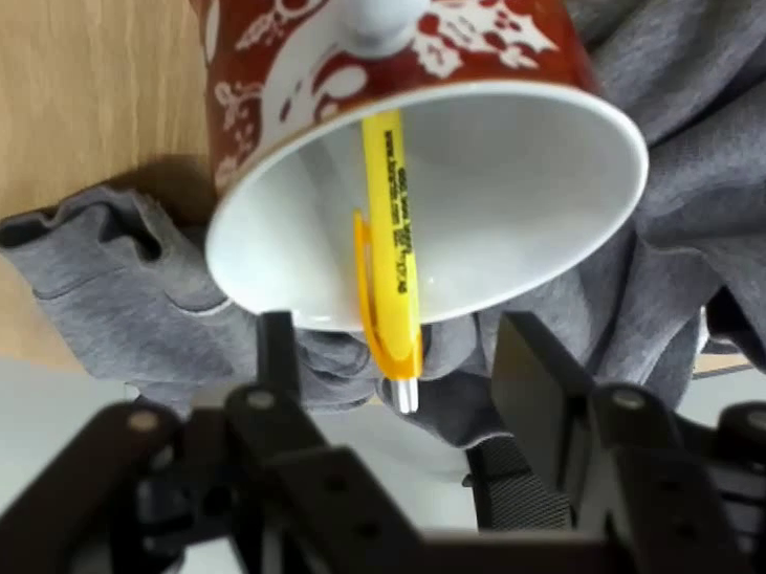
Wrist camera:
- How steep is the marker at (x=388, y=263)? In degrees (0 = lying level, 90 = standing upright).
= 39°
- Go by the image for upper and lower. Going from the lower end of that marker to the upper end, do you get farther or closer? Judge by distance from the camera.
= closer
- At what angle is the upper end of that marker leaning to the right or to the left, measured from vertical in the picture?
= left by 4°
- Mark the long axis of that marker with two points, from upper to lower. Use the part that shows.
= (x=378, y=112) and (x=398, y=413)
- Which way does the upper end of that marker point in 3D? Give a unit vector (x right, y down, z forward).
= (-0.06, -0.91, -0.42)
